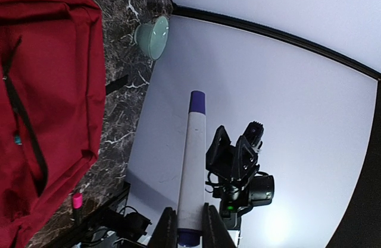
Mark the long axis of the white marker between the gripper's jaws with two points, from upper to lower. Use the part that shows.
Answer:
column 199, row 91 and column 187, row 246
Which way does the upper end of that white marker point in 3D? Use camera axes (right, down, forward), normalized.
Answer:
(0.07, -0.65, 0.75)
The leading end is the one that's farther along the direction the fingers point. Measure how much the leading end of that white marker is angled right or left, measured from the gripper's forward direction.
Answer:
right by 5°
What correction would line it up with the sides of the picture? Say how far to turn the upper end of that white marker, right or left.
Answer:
turn it left by 4°
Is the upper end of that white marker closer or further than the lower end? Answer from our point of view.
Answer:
further
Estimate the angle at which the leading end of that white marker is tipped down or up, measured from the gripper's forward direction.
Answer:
up by 12°
